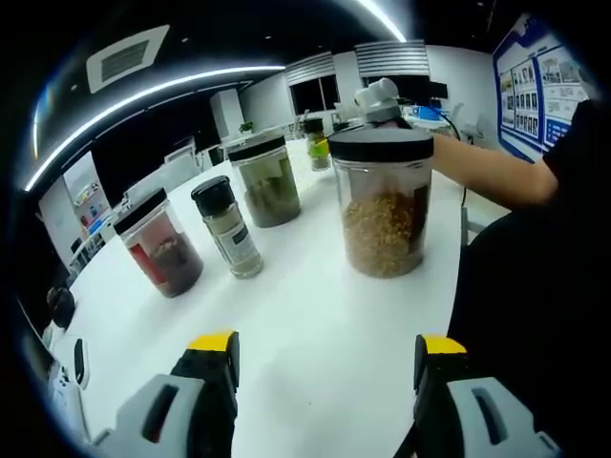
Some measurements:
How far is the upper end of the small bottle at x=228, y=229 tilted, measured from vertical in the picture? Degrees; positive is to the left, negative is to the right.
25
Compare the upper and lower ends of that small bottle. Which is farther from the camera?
lower
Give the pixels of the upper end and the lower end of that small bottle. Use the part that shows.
x=208, y=180 and x=252, y=276
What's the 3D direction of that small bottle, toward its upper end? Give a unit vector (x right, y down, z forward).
(-0.22, -0.84, -0.50)
